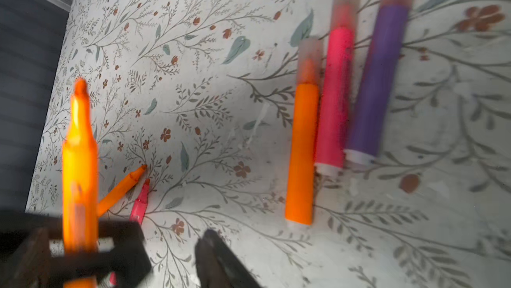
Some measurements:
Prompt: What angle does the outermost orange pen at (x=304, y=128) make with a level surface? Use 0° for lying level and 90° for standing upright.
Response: 1°

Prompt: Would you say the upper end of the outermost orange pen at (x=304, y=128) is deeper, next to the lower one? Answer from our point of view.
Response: Yes

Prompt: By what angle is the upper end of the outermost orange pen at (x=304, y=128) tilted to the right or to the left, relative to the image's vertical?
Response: 4° to the right

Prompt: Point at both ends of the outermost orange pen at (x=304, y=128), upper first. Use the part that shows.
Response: (x=310, y=37) and (x=298, y=222)

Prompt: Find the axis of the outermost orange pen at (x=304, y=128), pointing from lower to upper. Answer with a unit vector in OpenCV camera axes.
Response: x=0.14, y=-0.98, z=0.15

